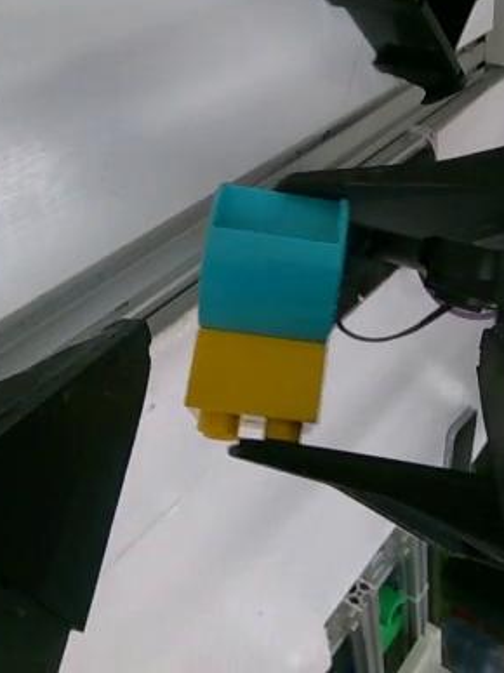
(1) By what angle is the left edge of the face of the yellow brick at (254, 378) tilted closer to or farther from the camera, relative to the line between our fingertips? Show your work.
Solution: Normal (right, down, forward): (-0.05, -0.02, -1.00)
Line between the fingertips: (0.99, 0.01, -0.13)
Result: 4° closer to the camera
